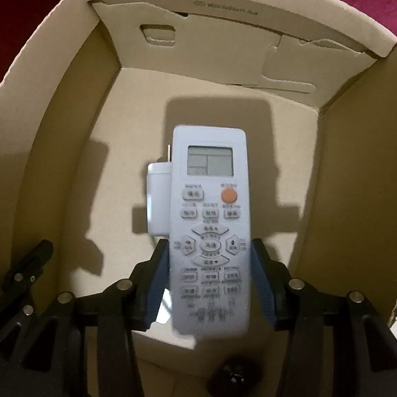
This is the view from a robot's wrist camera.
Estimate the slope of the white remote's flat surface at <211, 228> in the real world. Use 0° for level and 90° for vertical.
9°.
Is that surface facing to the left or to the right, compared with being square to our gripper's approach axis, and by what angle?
7° to the right.
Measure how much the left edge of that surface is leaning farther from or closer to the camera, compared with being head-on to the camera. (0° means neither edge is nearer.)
6° closer to the camera.
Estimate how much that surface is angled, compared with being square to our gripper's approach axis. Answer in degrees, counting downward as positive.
-27
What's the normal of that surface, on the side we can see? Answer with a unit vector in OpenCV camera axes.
x=0.05, y=-0.17, z=-0.98
